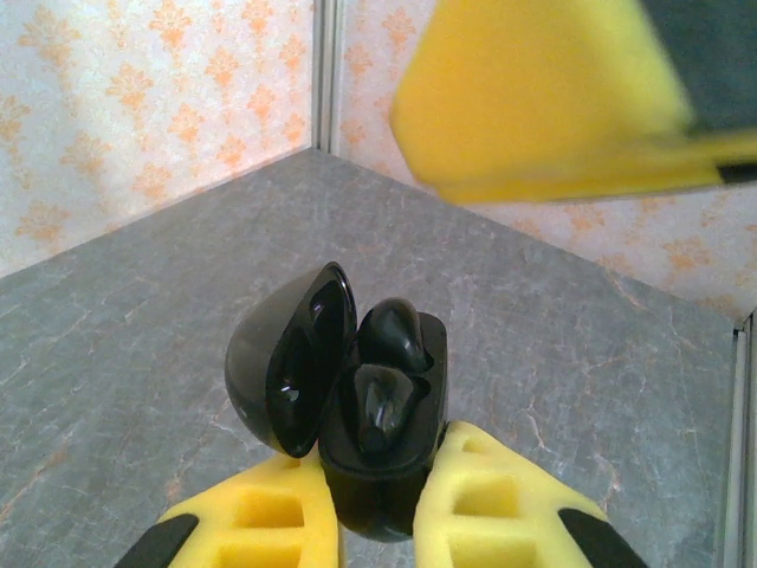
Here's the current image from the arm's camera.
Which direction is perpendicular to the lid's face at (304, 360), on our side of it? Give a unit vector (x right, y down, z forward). x=0.92, y=-0.19, z=-0.34
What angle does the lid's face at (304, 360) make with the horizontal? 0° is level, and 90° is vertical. 62°
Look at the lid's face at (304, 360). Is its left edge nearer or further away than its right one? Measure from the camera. nearer
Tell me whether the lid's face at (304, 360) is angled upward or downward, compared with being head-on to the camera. upward
